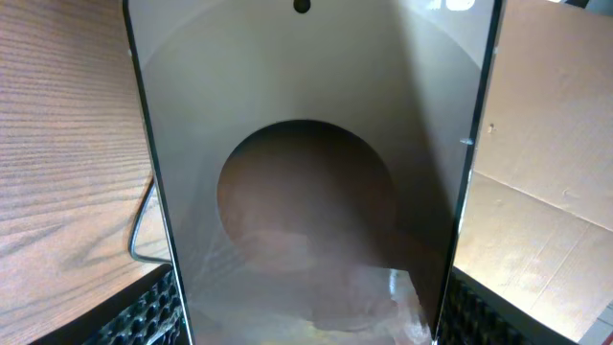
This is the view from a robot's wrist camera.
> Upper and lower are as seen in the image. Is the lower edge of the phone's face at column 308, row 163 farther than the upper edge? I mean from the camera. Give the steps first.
Normal (right, down, forward): [-0.09, 0.38, -0.92]
Result: yep
